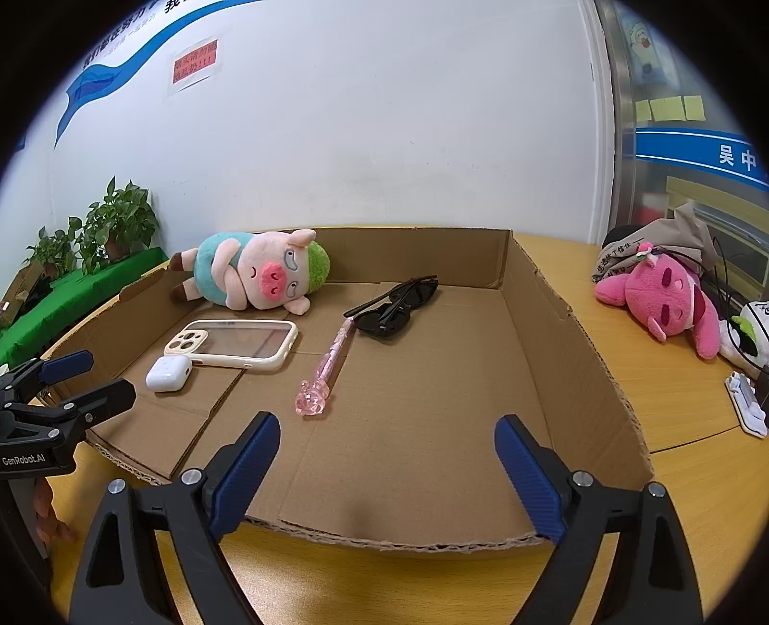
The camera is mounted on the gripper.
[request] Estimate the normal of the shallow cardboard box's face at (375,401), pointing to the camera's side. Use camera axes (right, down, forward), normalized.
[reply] (-0.01, -0.88, -0.47)
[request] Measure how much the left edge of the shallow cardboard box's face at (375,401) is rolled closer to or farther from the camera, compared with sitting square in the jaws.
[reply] 1 degree farther
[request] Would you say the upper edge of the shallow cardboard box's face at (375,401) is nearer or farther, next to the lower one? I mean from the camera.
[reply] Farther
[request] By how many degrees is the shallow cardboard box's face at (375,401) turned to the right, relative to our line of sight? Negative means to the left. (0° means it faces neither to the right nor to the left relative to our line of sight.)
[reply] -3
